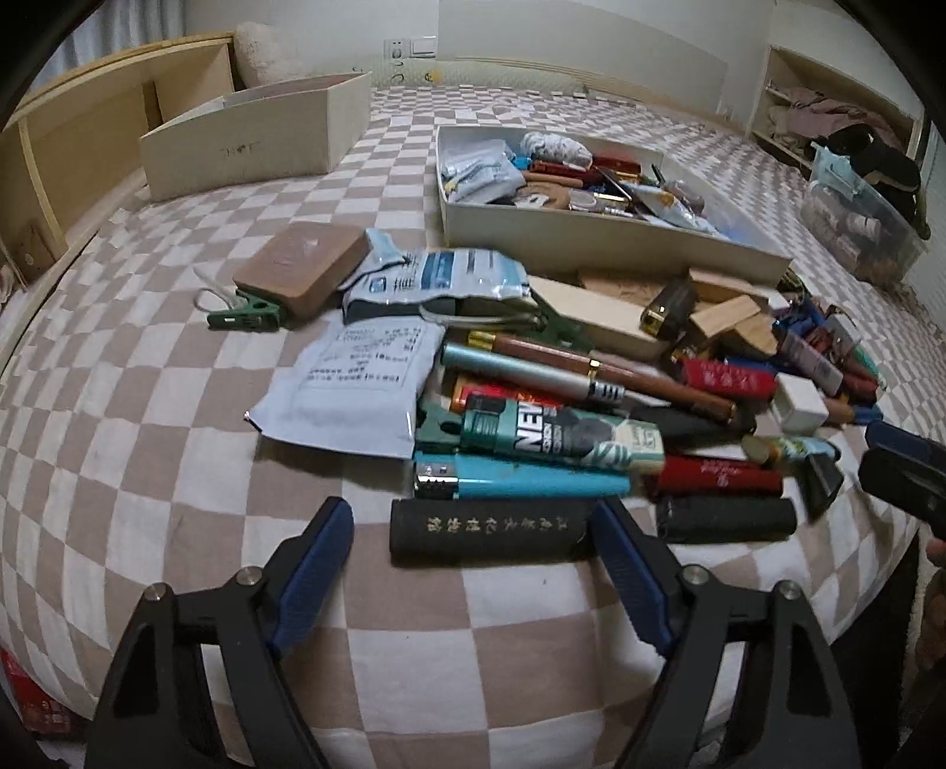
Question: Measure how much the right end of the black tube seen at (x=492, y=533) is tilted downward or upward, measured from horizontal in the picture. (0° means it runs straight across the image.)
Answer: 2° up.

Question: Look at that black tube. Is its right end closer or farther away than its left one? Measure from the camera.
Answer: Farther away.

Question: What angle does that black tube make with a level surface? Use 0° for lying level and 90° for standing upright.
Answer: 3°.

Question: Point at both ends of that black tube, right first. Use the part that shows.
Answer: (x=596, y=525) and (x=388, y=533)

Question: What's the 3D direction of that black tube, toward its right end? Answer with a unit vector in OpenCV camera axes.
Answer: x=0.99, y=0.03, z=0.13

